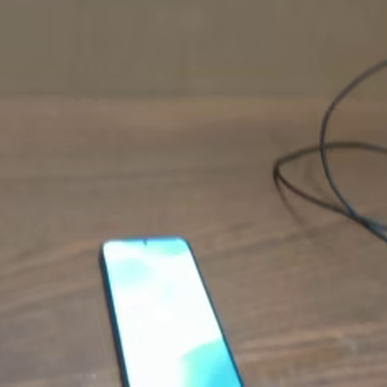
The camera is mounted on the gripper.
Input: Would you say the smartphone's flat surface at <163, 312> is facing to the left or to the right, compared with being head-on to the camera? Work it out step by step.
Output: Normal (right, down, forward): [0.19, -0.77, -0.60]
Result: to the right
